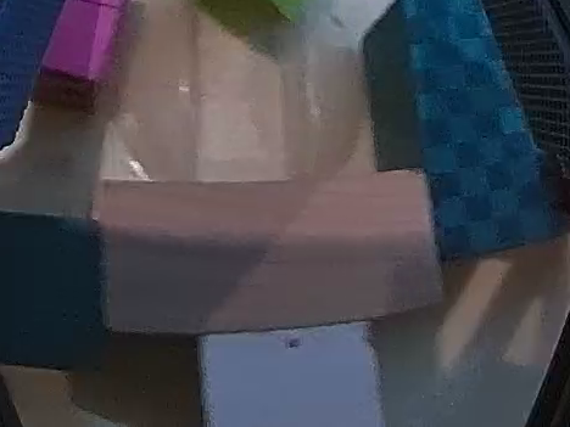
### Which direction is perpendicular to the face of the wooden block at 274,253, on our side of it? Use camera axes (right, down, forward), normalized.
(0.19, -0.11, -0.98)

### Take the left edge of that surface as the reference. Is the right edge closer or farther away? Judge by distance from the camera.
Farther away.

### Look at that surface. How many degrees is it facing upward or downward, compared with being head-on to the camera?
Upward by 3 degrees.

